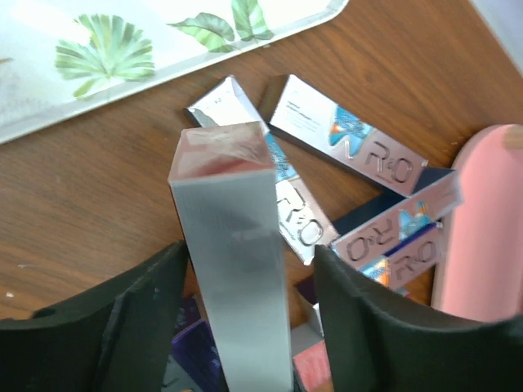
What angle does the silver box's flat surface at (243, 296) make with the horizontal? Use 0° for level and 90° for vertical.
24 degrees
